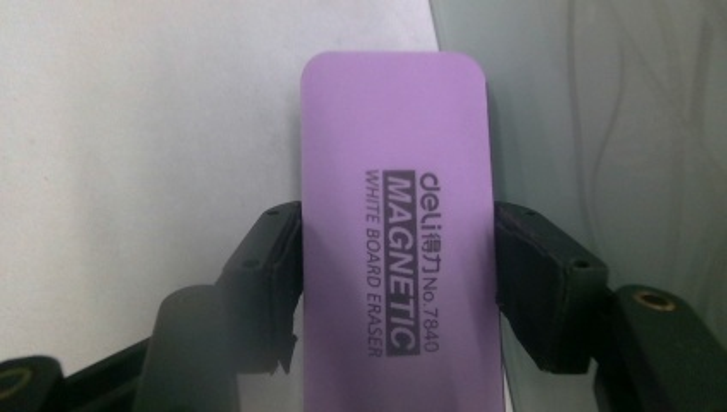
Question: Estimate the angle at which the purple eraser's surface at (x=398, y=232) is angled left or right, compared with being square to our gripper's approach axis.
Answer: right by 1°

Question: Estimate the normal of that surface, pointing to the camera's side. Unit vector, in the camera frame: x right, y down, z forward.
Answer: [0.03, -0.08, -1.00]

